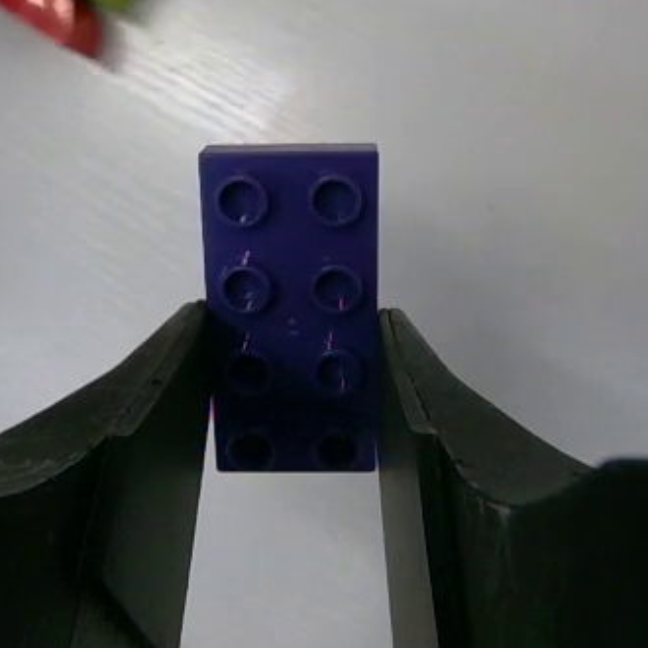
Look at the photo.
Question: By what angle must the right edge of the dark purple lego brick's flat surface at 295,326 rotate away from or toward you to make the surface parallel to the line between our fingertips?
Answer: 0°

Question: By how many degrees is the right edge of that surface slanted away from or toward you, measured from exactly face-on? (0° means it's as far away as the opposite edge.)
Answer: toward by 2°

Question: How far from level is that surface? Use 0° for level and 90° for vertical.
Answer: 10°

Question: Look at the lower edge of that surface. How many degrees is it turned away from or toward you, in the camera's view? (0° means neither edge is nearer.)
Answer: away by 20°

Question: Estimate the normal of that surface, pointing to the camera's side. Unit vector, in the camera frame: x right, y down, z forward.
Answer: x=0.00, y=0.34, z=-0.94

